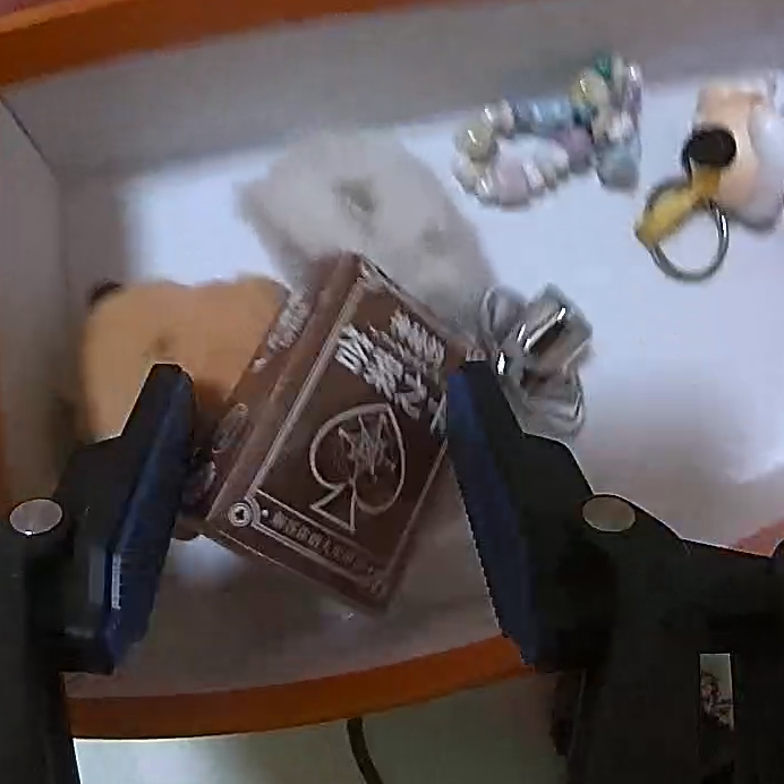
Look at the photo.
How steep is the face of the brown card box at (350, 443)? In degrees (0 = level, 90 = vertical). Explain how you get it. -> Normal (right, down, forward): (0.62, -0.13, -0.78)
Up: (0.08, -0.14, -0.99)
Result: 33°
